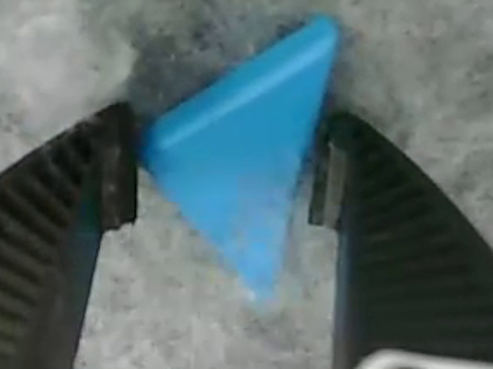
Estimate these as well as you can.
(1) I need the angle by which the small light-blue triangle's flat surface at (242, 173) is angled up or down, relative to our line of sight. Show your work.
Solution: Normal (right, down, forward): [0.03, 0.67, -0.75]
Result: down by 41°
